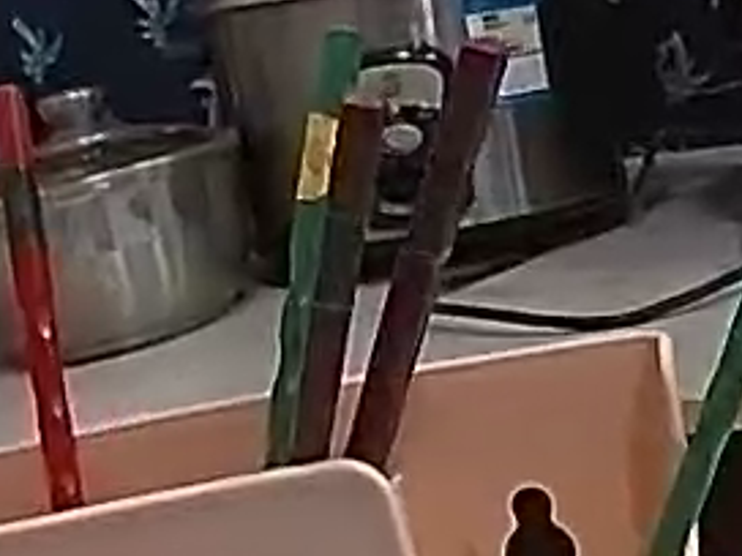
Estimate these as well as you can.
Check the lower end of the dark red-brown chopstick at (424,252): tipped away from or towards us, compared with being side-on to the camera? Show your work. Ends: lower (363,463); upper (487,43)
Axis, upper to lower (right, down, forward): [-0.25, 0.93, 0.27]
Result: Away from us
